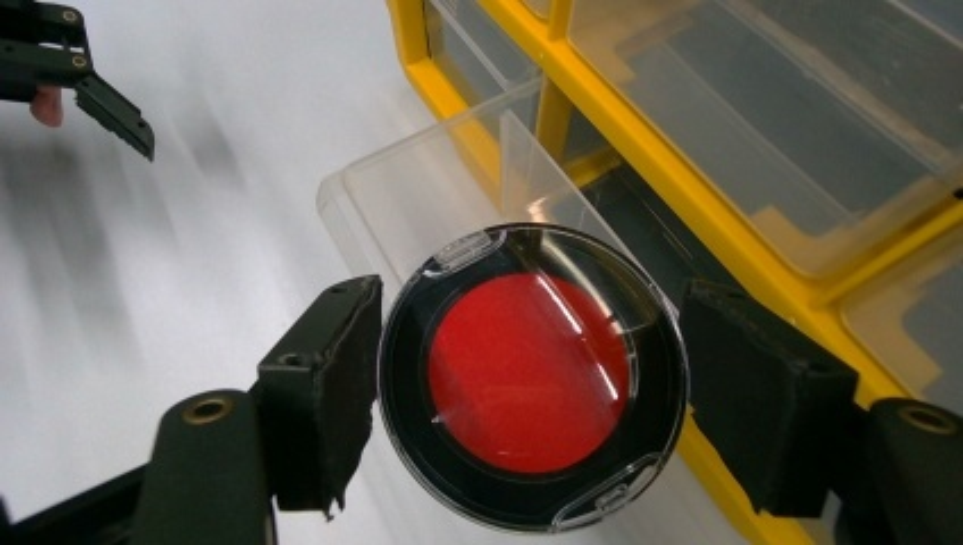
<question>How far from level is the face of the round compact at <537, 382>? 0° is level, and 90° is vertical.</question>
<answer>6°</answer>
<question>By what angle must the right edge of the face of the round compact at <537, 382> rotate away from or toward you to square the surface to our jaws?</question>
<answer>turn it 2° away from me</answer>
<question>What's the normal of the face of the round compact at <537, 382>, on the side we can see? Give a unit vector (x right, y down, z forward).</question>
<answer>x=-0.02, y=-0.34, z=-0.94</answer>
